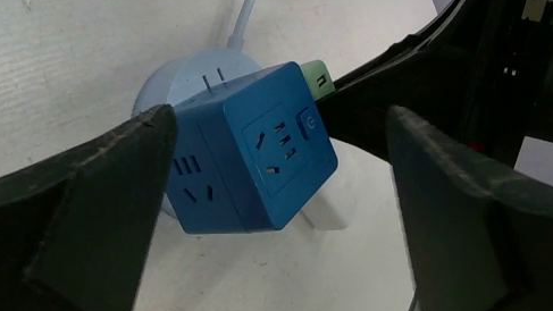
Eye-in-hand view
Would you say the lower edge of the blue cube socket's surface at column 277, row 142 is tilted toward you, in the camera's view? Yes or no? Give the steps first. Normal (right, down, forward): (0.71, -0.11, -0.70)
Result: Yes.
